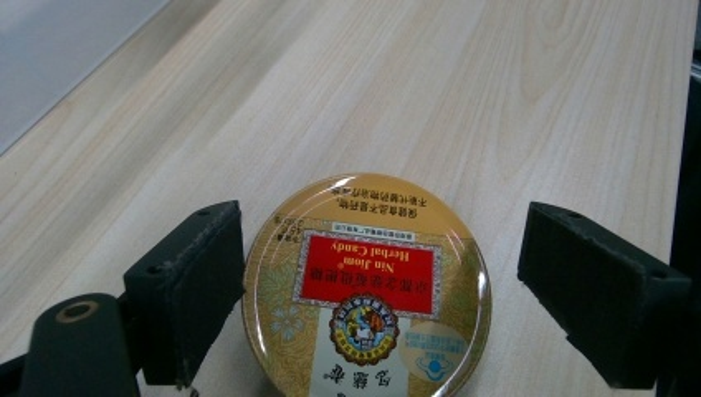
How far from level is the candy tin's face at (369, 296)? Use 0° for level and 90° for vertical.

1 deg.

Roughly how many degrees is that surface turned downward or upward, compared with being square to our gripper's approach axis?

41 deg up.

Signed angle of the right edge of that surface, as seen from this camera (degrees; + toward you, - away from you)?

-7

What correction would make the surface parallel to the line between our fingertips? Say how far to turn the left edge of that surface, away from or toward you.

Turn it 4 deg away from me.

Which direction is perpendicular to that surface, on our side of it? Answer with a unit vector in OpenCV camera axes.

(0.07, -0.39, -0.92)

